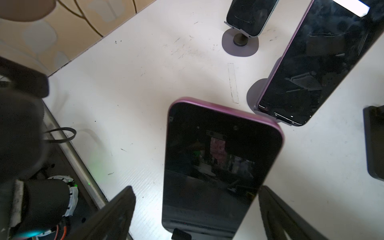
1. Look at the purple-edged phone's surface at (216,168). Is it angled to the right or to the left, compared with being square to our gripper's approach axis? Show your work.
Normal (right, down, forward): x=-0.23, y=0.44, z=-0.87
Fingers: x=0.02, y=-0.47, z=0.88
Result: To the left.
